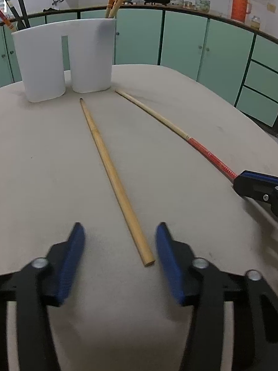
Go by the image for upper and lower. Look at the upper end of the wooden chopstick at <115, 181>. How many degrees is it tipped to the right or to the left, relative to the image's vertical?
23° left
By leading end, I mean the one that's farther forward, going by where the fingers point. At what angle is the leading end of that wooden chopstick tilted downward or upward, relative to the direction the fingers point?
35° up
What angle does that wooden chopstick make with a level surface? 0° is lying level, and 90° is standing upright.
0°
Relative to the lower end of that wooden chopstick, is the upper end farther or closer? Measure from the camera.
farther
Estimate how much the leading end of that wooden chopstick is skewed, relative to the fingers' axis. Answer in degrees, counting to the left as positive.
22
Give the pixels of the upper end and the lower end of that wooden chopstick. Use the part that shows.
<81, 98> and <150, 265>
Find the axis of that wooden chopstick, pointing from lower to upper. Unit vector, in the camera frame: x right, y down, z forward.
(-0.38, -0.74, 0.56)
